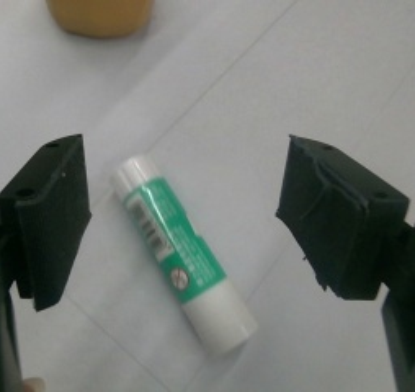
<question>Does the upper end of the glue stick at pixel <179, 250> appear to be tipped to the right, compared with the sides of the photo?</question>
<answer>No</answer>
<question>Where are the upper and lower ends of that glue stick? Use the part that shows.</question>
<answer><125, 162> and <238, 345></answer>
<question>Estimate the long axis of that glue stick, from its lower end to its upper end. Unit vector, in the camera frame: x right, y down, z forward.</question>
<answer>x=-0.54, y=-0.82, z=0.18</answer>
